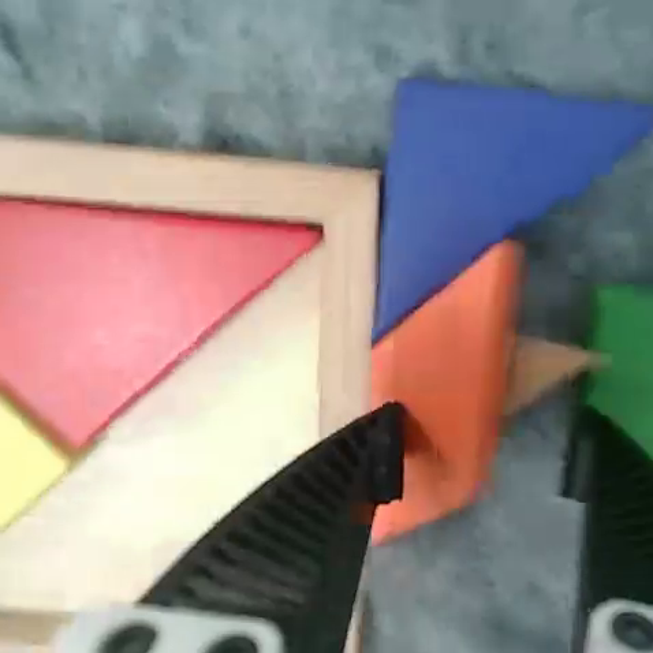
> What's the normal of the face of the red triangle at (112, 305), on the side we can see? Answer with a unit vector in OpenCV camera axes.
(-0.18, 0.31, -0.93)
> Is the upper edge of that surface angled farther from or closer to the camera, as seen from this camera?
Closer to the camera
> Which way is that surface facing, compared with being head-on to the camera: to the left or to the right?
To the left
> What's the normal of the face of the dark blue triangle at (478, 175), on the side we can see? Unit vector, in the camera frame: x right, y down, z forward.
(-0.16, 0.28, -0.95)
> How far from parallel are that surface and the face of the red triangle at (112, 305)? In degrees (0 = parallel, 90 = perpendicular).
2 degrees
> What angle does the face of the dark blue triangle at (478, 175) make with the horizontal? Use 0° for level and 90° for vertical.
2 degrees
